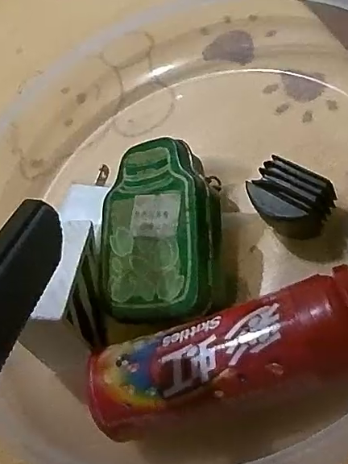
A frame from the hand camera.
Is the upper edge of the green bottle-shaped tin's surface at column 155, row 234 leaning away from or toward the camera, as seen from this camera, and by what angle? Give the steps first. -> Normal (right, down, forward): [-0.54, -0.26, -0.80]
Result: away by 18°
